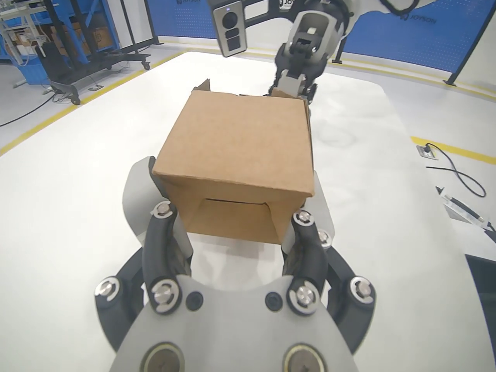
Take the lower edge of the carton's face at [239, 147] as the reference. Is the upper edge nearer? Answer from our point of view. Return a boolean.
False
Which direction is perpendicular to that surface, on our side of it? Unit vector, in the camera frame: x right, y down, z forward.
(0.10, -0.55, -0.83)
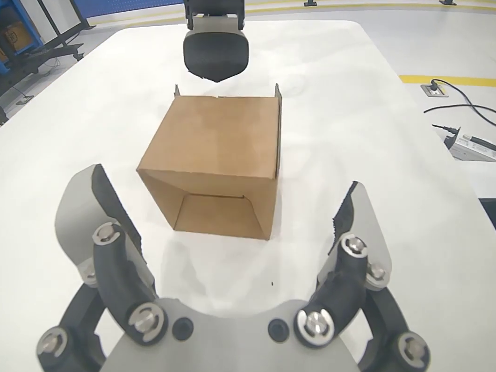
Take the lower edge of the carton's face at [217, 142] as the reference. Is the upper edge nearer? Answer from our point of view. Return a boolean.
False
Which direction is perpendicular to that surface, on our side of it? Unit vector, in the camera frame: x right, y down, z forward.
(-0.04, -0.59, -0.80)
